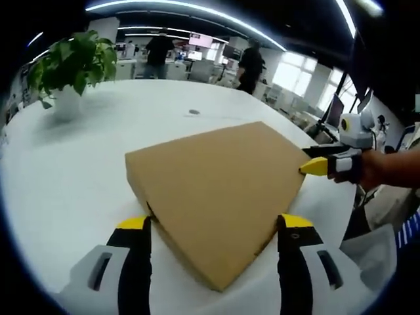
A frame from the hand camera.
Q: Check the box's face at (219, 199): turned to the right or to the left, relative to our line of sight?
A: Right
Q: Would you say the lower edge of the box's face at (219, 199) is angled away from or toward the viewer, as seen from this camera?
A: Toward
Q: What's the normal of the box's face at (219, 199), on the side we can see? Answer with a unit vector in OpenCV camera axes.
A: (0.23, -0.74, -0.63)
